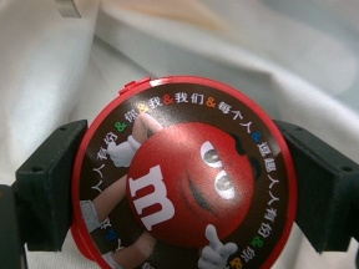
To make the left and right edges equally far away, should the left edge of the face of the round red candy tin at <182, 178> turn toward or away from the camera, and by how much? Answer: turn it away from the camera by 5 deg
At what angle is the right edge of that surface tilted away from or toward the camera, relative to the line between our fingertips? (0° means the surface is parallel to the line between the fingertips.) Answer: toward by 1 deg
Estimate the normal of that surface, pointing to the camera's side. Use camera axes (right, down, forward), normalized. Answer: [0.08, -0.09, -0.99]
